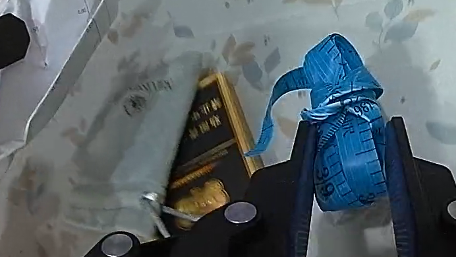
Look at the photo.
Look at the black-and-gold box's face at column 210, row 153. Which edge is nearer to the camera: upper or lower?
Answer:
Lower
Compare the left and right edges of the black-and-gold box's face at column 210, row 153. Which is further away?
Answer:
Left
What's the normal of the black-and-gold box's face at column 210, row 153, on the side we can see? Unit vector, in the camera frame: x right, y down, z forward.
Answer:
(-0.41, -0.47, -0.78)
